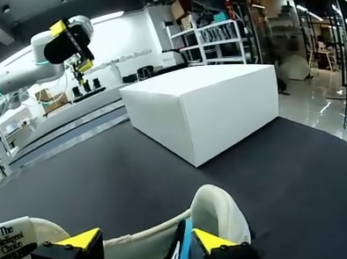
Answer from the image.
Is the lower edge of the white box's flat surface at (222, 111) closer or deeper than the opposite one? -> deeper
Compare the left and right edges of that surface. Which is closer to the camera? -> left
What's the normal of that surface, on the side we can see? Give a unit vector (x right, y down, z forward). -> [0.51, 0.27, -0.82]
